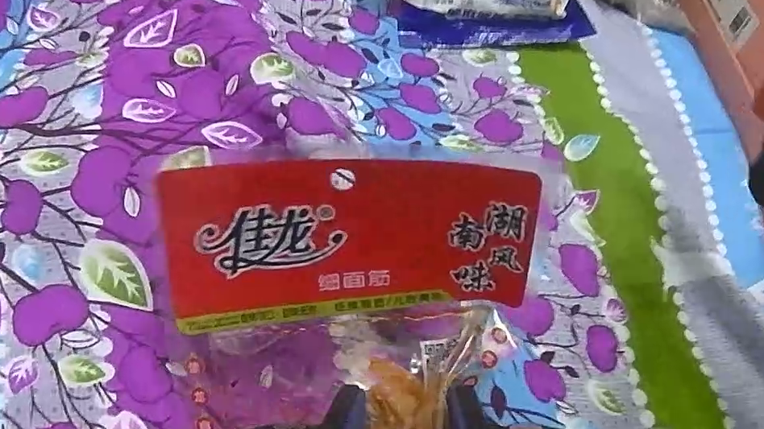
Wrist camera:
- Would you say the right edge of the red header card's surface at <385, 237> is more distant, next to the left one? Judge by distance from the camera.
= Yes.
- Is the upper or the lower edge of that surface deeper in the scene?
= The lower edge.
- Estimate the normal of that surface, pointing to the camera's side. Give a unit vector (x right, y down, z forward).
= x=0.23, y=0.20, z=-0.95
